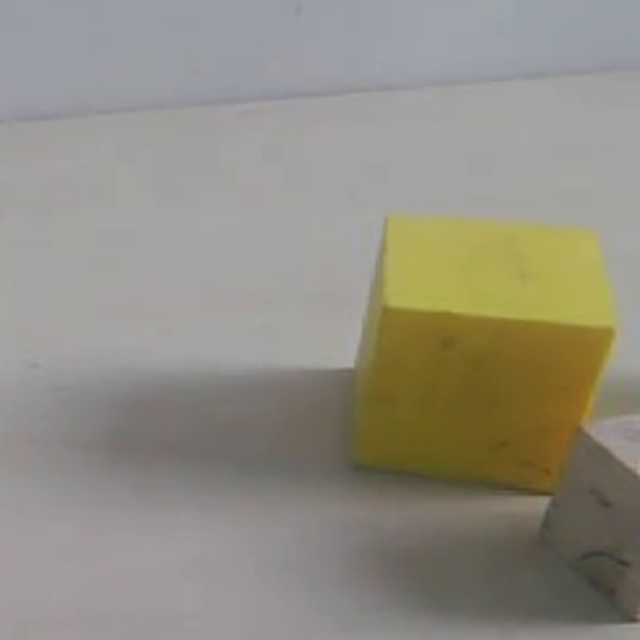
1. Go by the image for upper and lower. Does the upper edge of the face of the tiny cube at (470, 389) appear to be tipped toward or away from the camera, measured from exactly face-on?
toward
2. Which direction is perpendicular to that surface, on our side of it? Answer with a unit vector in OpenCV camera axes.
x=-0.06, y=0.52, z=-0.85
